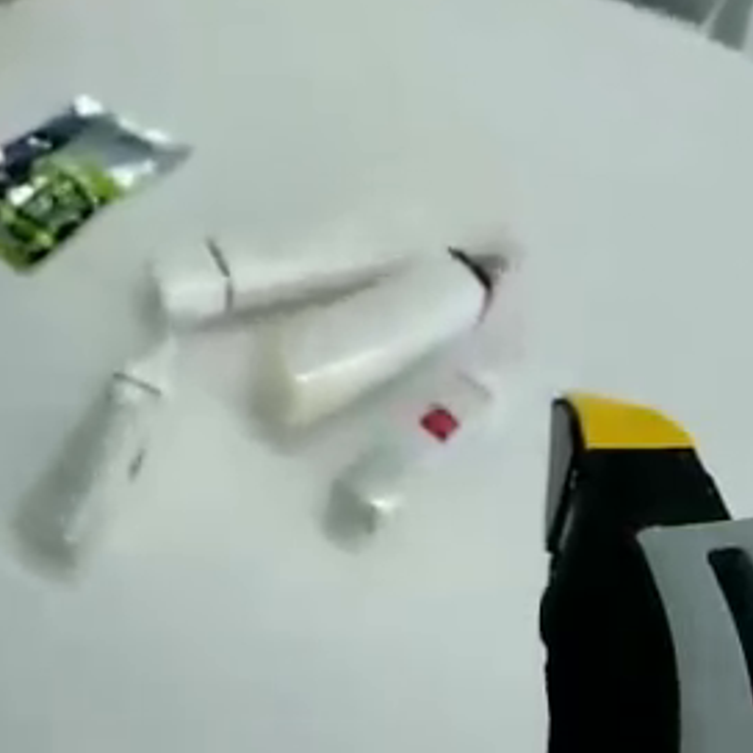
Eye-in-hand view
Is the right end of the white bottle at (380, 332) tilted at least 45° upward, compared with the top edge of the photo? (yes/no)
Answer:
no
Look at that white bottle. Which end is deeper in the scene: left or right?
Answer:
right
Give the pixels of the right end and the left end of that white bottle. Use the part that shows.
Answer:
(497, 254) and (258, 401)
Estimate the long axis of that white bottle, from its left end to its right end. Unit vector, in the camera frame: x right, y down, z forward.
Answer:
[0.74, -0.48, 0.47]
